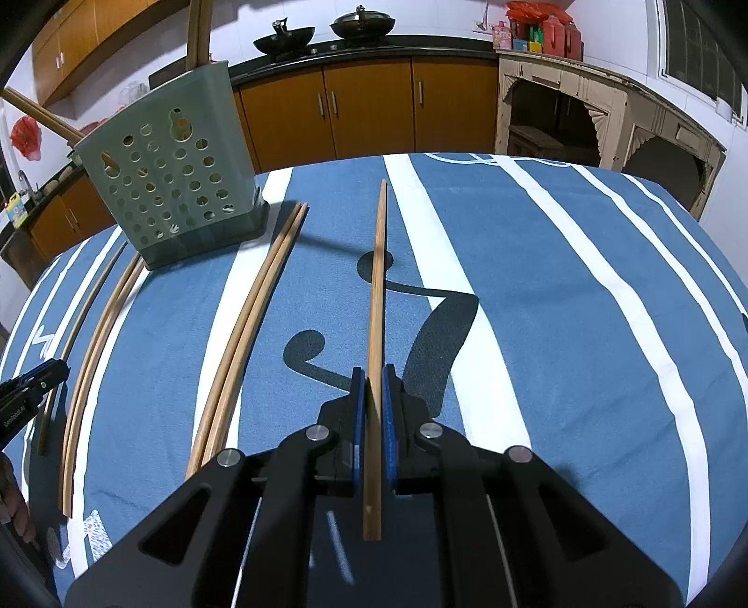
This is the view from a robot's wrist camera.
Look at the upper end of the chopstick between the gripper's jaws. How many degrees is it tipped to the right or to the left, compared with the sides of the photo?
To the right by 2°

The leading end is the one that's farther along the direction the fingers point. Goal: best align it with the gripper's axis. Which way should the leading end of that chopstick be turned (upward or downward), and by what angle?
Turn it downward by 34°

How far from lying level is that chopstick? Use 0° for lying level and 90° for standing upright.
2°

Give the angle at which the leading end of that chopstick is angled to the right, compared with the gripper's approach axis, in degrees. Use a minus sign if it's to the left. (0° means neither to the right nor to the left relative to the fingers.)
2

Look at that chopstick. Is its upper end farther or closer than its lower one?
Farther

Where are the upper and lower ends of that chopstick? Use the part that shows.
(381,179) and (369,540)

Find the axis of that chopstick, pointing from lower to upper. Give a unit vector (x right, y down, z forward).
(0.03, -0.75, 0.66)

